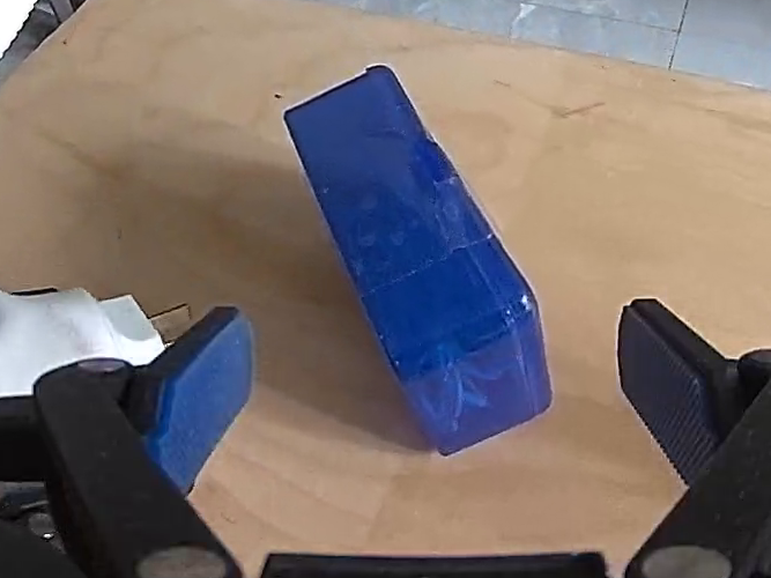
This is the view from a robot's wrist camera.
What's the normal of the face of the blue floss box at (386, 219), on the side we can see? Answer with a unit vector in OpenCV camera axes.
x=-0.33, y=-0.47, z=-0.82
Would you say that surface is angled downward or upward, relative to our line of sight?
up
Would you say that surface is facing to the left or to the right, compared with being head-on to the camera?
left
